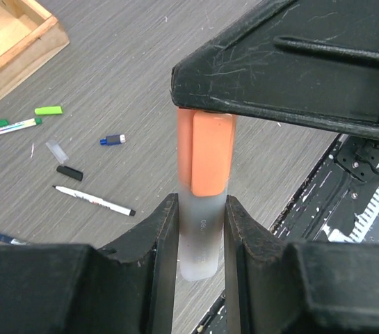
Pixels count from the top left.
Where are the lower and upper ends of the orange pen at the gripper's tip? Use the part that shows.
[196, 280] and [207, 110]

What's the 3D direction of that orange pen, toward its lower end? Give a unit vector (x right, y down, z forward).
[-0.03, 0.87, 0.49]

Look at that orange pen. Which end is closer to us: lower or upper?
Upper

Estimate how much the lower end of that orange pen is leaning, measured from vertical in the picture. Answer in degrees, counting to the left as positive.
4

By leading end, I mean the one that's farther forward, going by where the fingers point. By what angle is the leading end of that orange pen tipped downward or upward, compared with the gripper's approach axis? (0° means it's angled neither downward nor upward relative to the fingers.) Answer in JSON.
{"direction": "up", "degrees": 69}

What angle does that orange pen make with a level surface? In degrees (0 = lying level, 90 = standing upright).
44°

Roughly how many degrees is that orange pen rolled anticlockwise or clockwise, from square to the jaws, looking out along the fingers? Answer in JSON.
{"direction": "clockwise", "degrees": 3}

